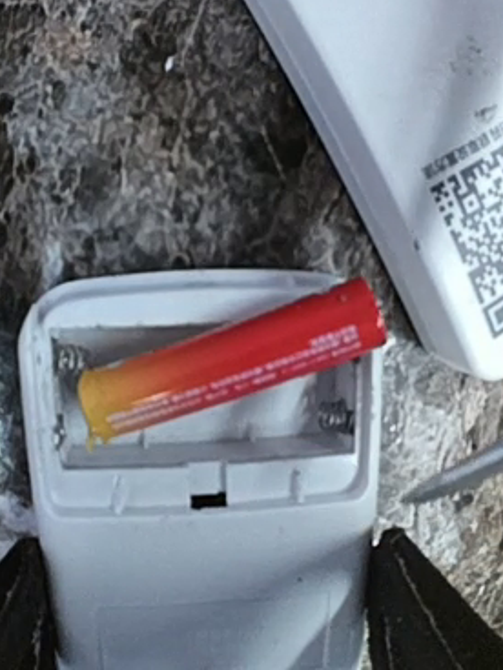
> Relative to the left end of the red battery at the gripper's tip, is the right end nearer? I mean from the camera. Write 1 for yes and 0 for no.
1
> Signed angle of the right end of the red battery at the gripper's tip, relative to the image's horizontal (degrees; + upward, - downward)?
20
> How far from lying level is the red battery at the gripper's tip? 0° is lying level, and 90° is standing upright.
10 degrees
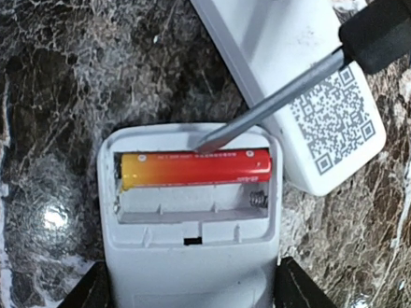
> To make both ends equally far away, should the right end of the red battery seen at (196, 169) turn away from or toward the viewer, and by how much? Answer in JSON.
{"turn": "toward", "degrees": 5}
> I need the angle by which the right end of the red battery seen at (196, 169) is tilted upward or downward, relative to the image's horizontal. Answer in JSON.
{"direction": "up", "degrees": 2}
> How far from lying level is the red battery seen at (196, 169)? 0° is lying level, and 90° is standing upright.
5 degrees
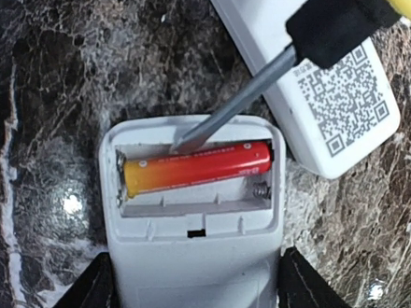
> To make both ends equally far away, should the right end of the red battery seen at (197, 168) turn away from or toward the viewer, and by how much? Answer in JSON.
{"turn": "toward", "degrees": 4}
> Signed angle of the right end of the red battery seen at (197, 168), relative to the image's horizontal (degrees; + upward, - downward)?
11
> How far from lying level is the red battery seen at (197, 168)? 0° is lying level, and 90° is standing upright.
1 degree
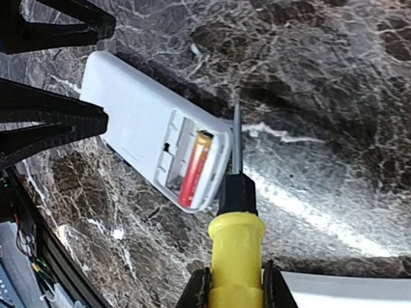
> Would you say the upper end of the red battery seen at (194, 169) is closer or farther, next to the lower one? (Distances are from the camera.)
closer
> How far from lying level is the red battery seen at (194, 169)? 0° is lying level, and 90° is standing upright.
1 degree
